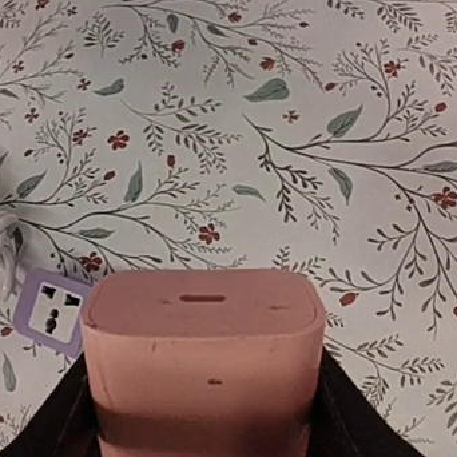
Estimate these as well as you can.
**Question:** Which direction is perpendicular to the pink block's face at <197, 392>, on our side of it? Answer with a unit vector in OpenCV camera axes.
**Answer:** (0.05, 0.38, -0.93)

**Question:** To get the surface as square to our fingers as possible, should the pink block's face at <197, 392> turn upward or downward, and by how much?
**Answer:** turn it downward by 15°

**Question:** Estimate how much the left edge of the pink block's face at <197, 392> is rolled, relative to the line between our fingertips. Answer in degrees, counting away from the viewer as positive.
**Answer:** 1

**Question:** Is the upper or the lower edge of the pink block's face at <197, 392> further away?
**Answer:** the lower edge

